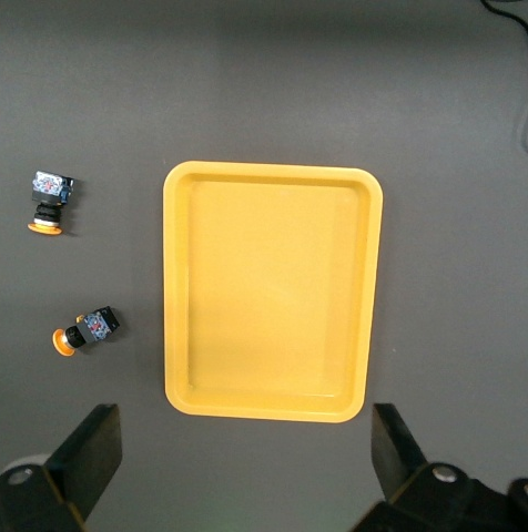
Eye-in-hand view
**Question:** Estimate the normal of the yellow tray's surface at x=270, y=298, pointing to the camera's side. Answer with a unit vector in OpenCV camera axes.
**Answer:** x=-0.04, y=0.20, z=-0.98

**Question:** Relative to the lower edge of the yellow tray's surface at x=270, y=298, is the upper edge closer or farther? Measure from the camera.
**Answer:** closer

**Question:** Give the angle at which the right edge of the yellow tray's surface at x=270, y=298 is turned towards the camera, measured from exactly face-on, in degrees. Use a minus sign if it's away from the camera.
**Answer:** 2

